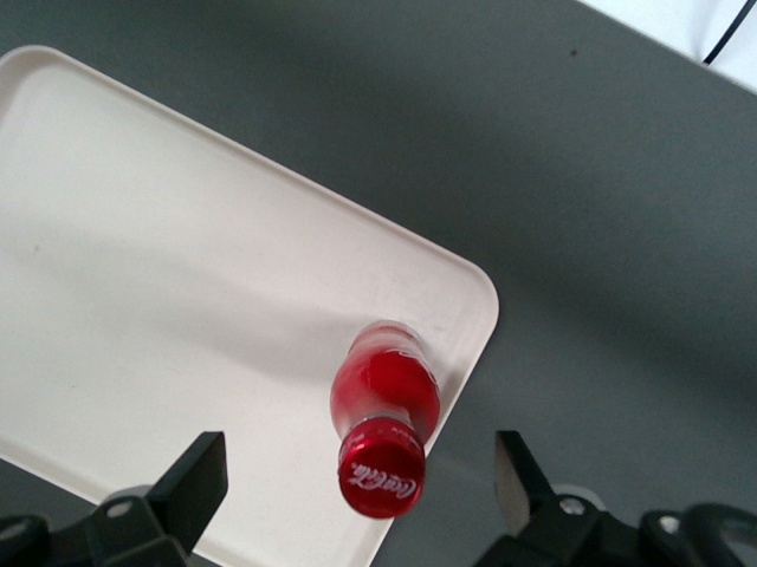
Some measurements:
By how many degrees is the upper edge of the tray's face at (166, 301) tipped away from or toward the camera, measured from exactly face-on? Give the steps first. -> Normal (right, down, forward): [0.01, 0.03, -1.00]
Result: 4° toward the camera
